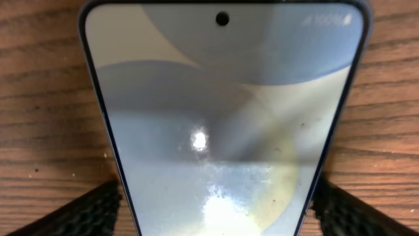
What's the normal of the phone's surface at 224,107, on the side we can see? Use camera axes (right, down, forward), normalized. x=-0.03, y=0.48, z=-0.88
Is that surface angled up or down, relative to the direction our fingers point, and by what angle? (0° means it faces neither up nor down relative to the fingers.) 3 deg down
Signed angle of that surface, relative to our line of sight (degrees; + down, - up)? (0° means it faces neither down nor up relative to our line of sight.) 26
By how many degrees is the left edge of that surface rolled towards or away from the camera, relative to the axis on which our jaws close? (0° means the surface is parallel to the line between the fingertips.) 2 deg away
